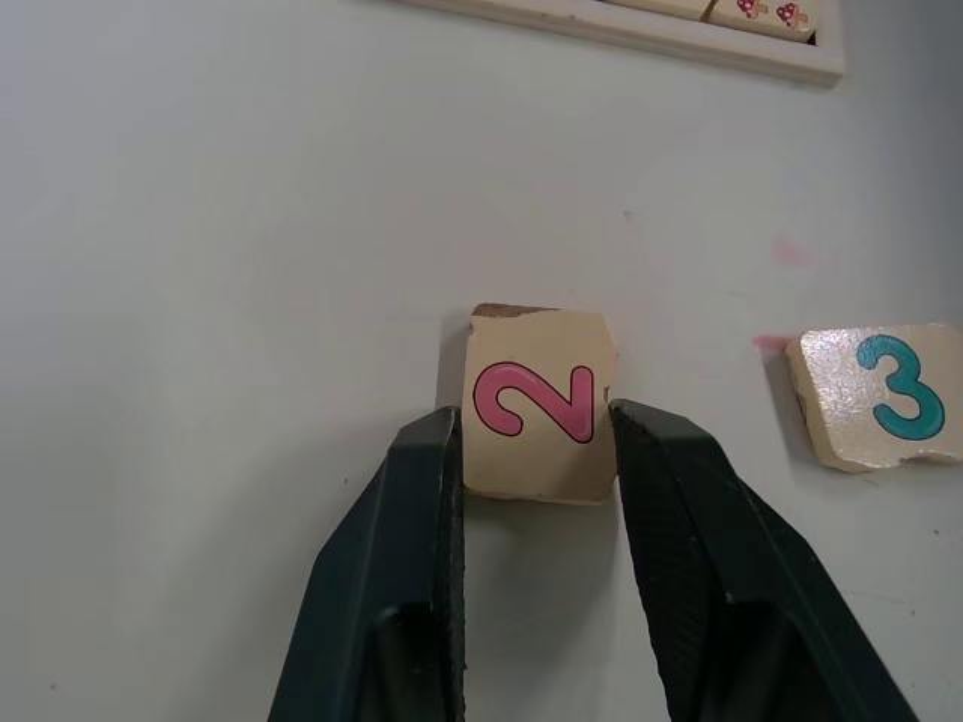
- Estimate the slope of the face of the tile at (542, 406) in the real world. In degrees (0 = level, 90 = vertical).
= 3 degrees.
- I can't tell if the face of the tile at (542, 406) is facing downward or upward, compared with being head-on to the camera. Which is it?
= Upward.
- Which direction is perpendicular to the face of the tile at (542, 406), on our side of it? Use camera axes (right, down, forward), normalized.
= (0.06, -0.35, -0.94)
